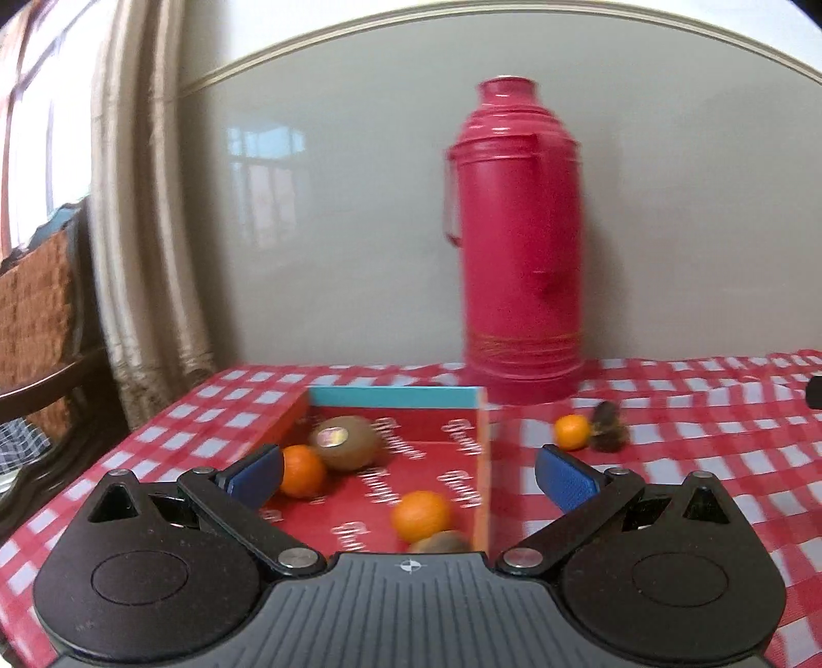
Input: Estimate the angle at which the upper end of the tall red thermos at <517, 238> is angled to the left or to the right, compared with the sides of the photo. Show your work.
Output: Ends: upper <505, 76>; lower <515, 404>
Result: to the left by 2 degrees
